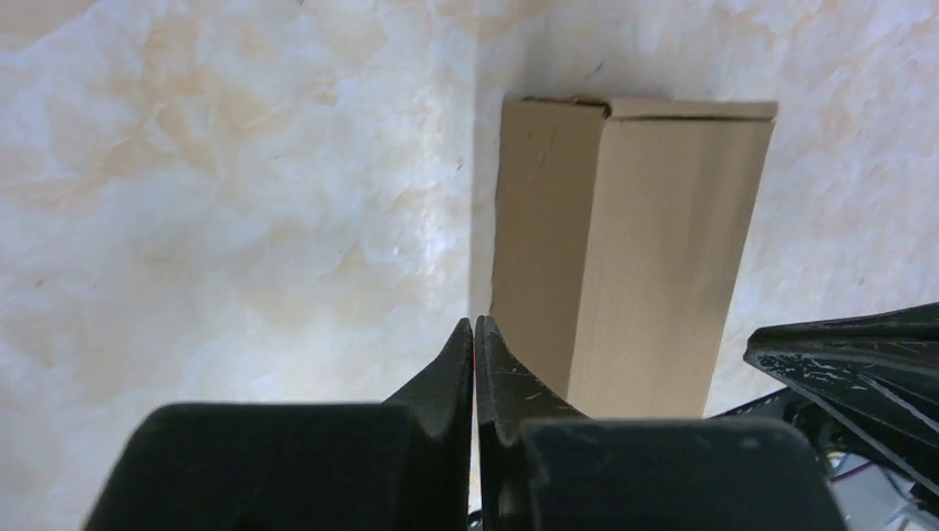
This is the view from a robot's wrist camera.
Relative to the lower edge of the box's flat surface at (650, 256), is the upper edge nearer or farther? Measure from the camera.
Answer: Nearer
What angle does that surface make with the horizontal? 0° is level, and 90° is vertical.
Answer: 1°
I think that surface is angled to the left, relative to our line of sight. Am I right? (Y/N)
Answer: N
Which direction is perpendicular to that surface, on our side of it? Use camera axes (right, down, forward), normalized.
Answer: (0.45, 0.31, -0.84)
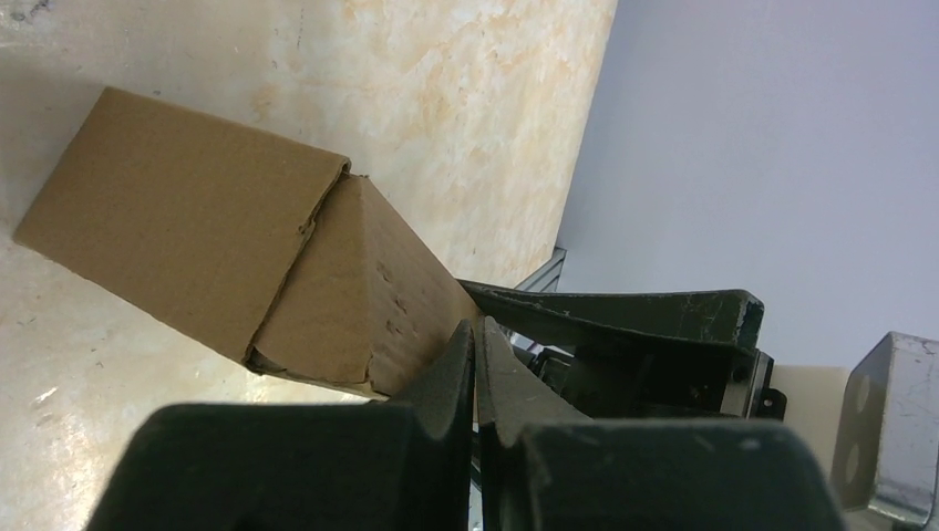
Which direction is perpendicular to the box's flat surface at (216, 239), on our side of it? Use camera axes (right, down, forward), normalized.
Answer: (-0.27, -0.28, -0.92)
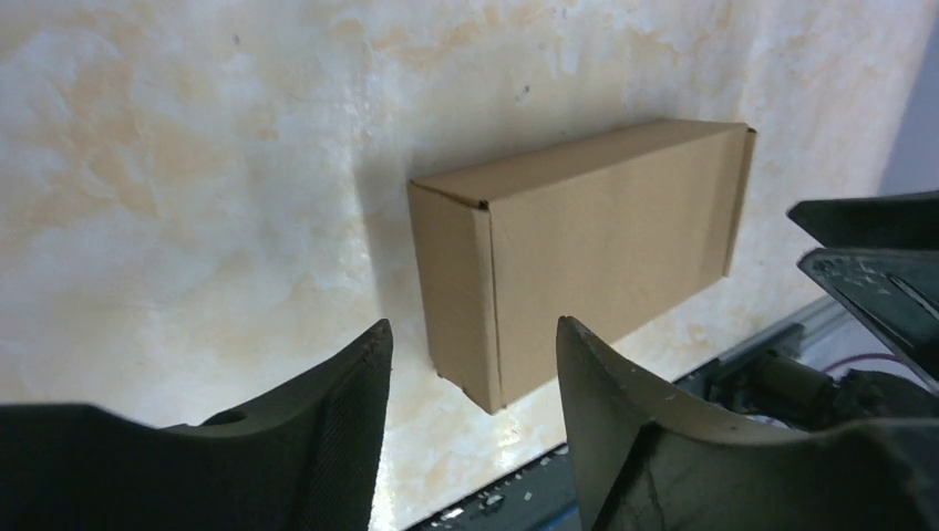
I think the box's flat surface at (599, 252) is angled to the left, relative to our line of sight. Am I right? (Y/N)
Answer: N
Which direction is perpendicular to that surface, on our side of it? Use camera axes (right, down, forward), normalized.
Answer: (0.58, 0.30, -0.76)
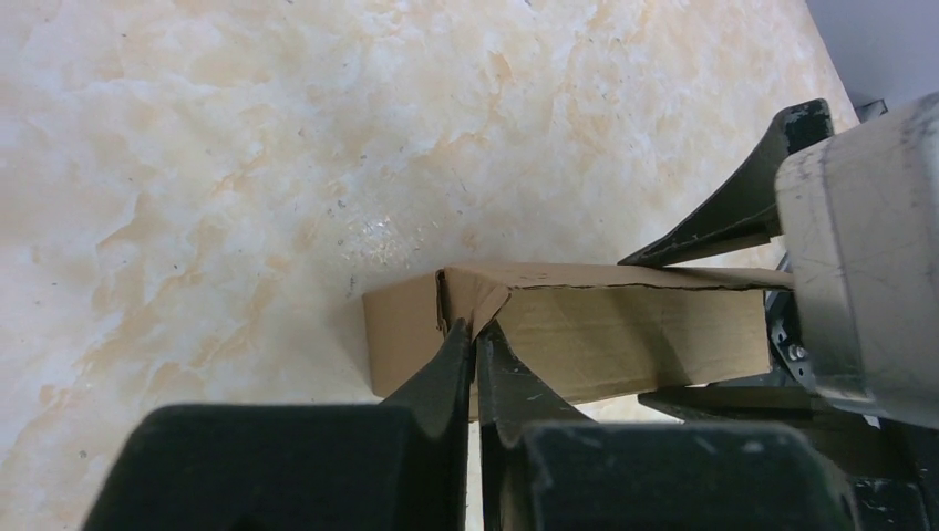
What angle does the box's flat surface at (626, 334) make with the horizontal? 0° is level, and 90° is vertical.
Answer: 10°
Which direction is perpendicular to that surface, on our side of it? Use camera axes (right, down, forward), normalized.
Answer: (0.44, 0.05, -0.90)
